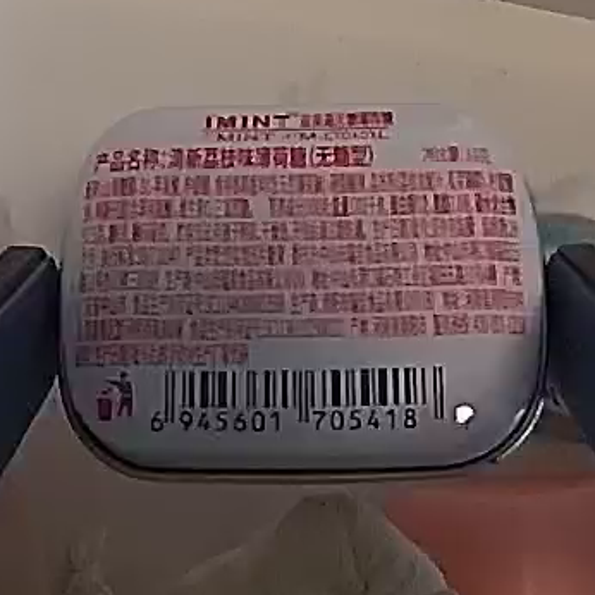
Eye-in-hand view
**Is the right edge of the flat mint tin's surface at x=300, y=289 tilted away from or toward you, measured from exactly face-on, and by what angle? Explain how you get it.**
Normal (right, down, forward): x=-0.02, y=-0.21, z=-0.98
Result: Toward me by 1 degree

